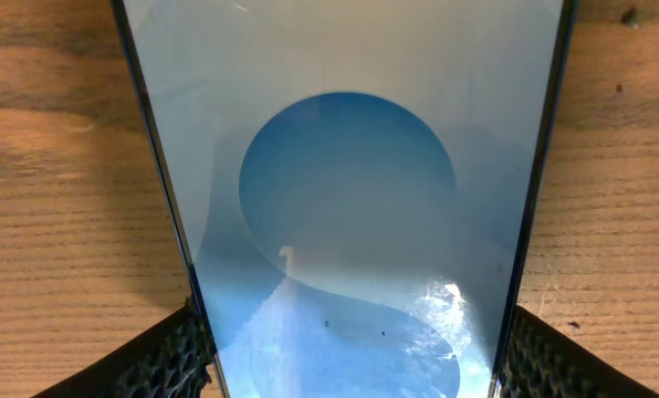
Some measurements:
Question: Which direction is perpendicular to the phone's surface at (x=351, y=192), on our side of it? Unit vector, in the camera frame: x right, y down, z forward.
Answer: (-0.09, 0.37, -0.93)

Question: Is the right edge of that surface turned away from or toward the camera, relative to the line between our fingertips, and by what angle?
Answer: 1° toward the camera

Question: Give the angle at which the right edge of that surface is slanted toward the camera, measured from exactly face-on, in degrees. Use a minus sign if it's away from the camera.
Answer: 2

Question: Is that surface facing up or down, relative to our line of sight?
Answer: Down

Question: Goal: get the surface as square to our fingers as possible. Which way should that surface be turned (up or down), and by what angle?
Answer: Turn it 4° down

